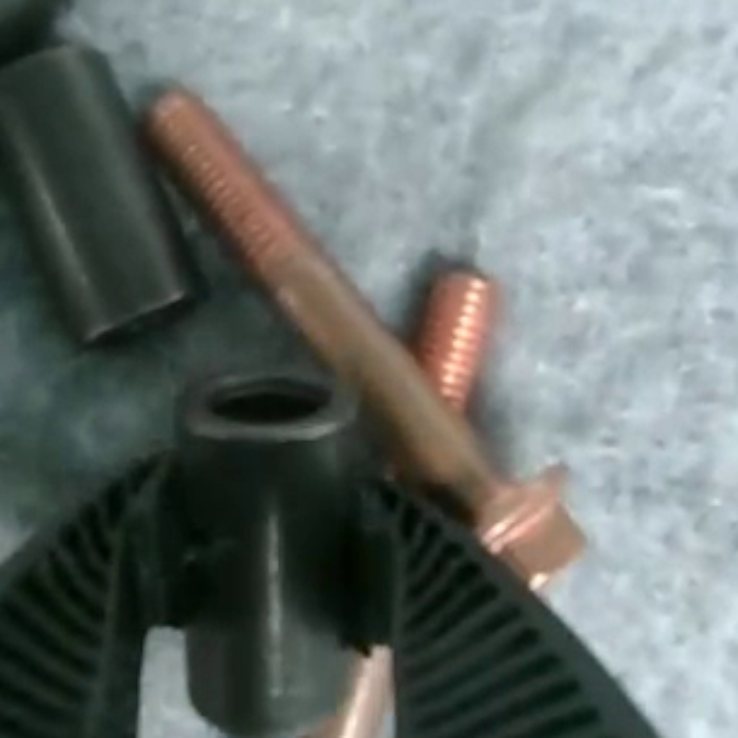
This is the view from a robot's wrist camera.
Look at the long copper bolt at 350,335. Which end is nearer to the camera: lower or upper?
Lower.
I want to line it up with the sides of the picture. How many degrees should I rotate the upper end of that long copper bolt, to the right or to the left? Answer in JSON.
{"turn": "right", "degrees": 39}
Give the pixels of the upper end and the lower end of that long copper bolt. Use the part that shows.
157,98 and 548,579
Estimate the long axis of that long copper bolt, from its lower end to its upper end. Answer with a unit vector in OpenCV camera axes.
[-0.63, -0.77, 0.12]
